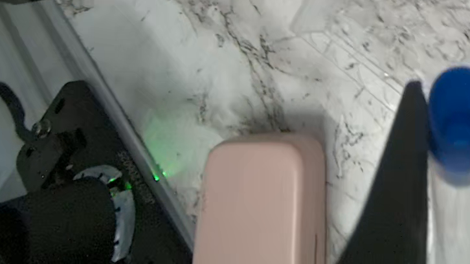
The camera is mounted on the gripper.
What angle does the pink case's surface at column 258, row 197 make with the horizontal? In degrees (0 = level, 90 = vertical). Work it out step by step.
Normal (right, down, forward): x=-0.64, y=0.11, z=-0.76
Up: x=-0.67, y=0.13, z=-0.73
Result: 3 deg
